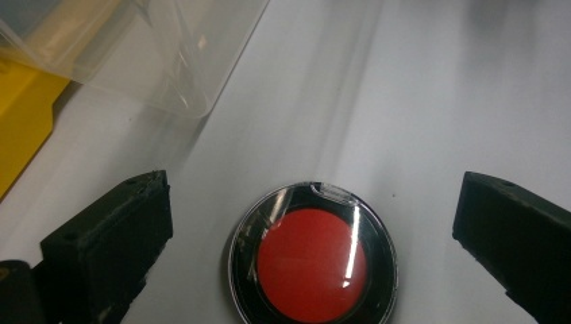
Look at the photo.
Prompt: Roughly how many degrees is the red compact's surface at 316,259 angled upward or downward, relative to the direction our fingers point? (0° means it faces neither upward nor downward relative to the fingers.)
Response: Upward by 39°

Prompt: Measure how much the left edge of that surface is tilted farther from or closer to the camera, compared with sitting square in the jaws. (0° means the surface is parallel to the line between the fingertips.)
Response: Closer to the camera by 2°

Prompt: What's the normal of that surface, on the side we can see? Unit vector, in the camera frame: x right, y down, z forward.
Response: x=0.03, y=-0.37, z=-0.93

